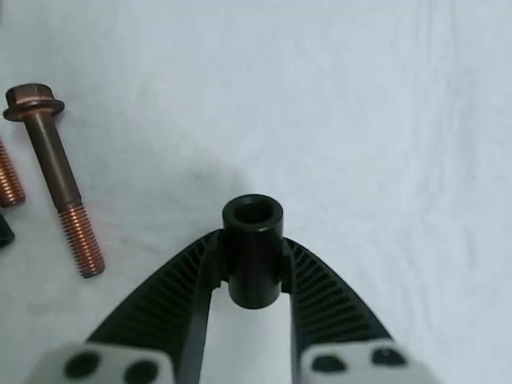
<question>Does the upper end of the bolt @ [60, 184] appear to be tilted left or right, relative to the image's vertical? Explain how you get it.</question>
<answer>Ends: upper [25, 84]; lower [94, 275]
Result: Left</answer>
